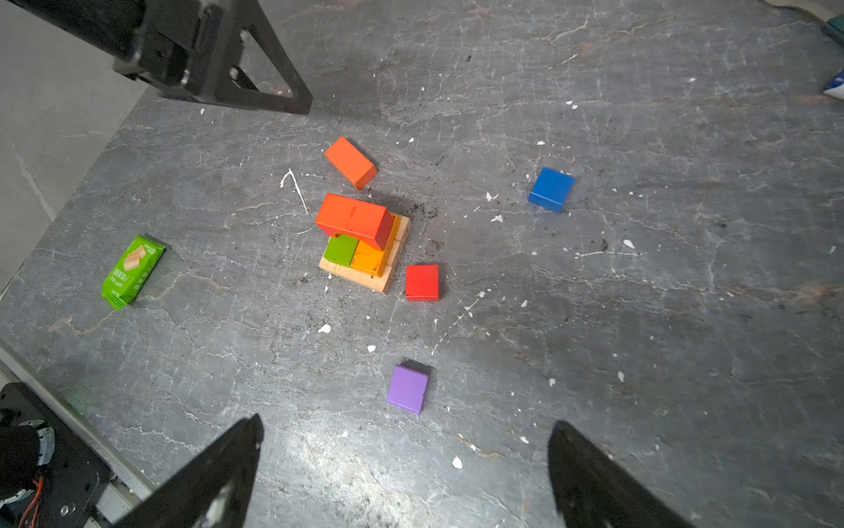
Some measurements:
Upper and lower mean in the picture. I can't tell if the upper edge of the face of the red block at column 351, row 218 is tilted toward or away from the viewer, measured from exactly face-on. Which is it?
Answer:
away
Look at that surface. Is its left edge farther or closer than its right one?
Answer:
farther
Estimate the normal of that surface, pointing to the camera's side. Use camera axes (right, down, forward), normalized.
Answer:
(-0.16, -0.30, -0.94)
